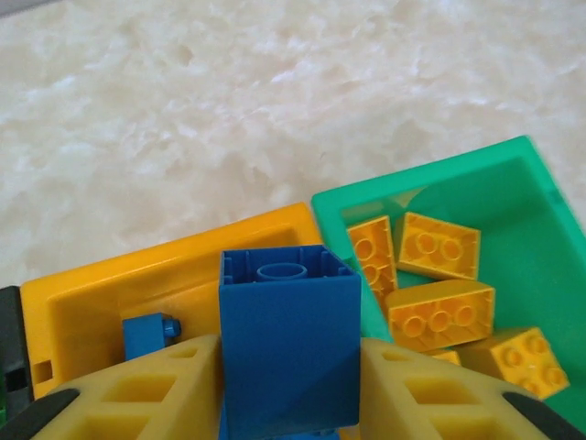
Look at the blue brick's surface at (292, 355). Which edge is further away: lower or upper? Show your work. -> Normal (right, down, forward): (0.15, 0.12, -0.98)
Result: Lower
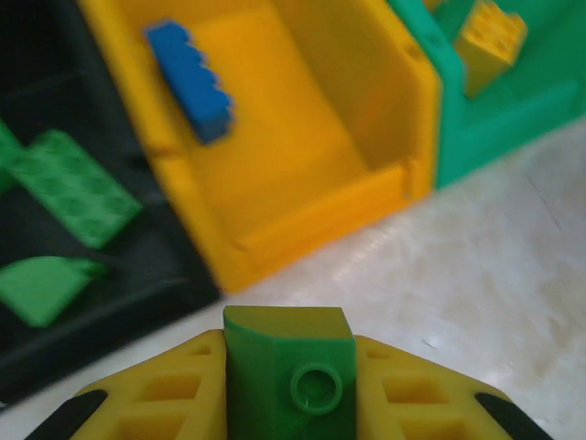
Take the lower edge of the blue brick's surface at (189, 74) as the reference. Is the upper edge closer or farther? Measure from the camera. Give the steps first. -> Normal (right, down, forward): (0.13, -0.26, -0.96)
Result: Farther
